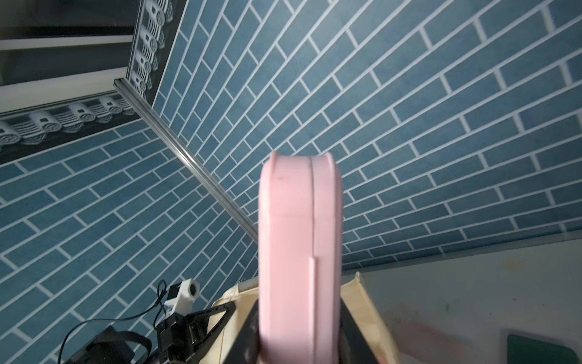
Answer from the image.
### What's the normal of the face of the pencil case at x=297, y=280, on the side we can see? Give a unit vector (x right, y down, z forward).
x=-0.03, y=0.06, z=-1.00

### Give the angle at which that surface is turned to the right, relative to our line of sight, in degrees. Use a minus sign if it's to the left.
0

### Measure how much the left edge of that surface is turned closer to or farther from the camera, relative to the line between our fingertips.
farther from the camera by 1 degree

